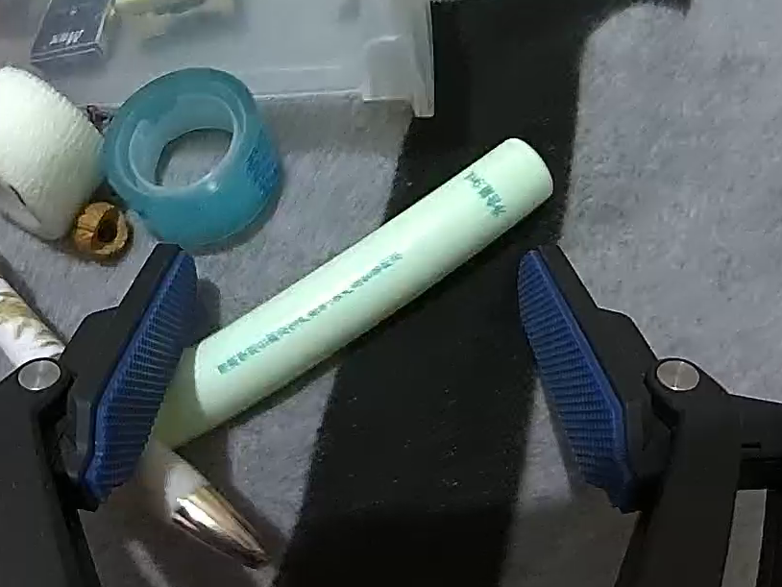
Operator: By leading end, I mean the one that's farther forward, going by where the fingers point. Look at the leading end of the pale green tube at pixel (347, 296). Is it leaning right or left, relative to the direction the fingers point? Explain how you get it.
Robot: Ends: right (537, 153); left (148, 425)
Axis, left to right (right, down, forward): x=0.80, y=-0.59, z=0.07
Fingers: x=-0.06, y=-0.54, z=0.84
Result: Right.
